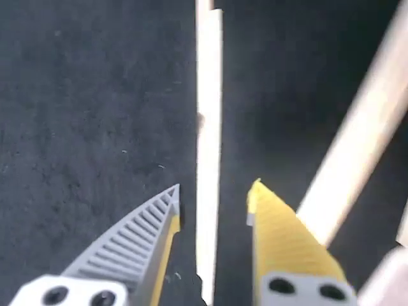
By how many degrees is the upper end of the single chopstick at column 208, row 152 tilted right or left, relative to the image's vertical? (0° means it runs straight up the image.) 1° right
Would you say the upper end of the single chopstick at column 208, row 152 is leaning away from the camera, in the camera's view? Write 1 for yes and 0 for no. 0
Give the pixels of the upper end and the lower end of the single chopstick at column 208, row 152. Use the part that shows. column 211, row 0 and column 205, row 305
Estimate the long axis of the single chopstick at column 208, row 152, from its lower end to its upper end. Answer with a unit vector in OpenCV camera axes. x=0.02, y=-0.97, z=-0.23
